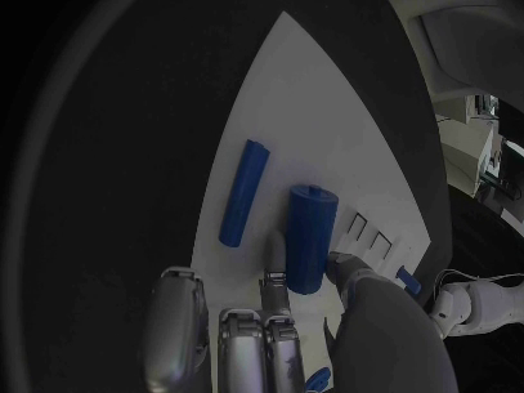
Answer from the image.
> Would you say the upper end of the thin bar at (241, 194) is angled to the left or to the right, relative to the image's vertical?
right
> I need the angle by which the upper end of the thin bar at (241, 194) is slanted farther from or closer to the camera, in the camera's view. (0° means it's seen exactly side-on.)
8 deg closer
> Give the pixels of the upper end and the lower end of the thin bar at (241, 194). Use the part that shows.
(259, 142) and (227, 246)
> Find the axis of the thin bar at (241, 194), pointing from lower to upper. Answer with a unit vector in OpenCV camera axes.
(0.38, -0.92, -0.11)
